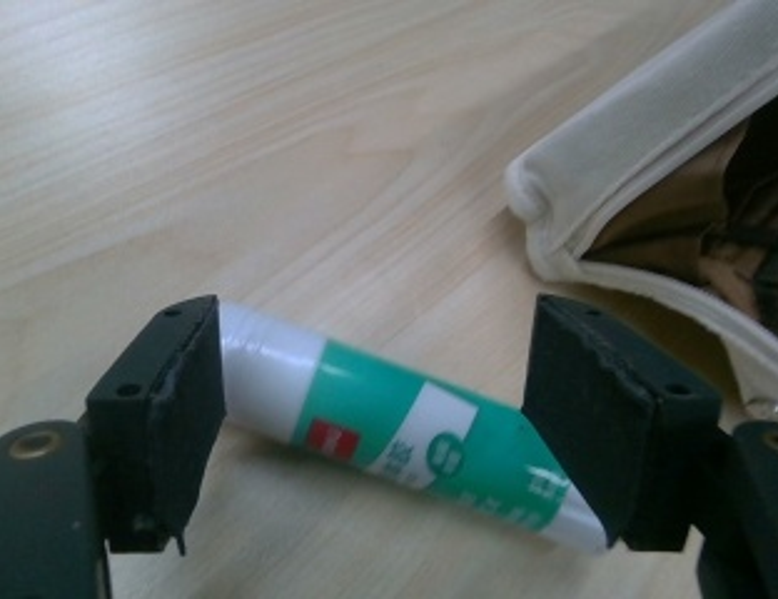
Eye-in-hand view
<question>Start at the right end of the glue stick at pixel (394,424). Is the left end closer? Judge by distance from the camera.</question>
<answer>Yes</answer>
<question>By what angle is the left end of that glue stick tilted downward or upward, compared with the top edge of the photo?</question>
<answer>Up by 22 degrees</answer>
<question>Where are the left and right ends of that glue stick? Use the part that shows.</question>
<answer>(204,345) and (615,515)</answer>
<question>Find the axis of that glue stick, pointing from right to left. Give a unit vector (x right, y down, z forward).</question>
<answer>[-0.92, -0.38, -0.09]</answer>
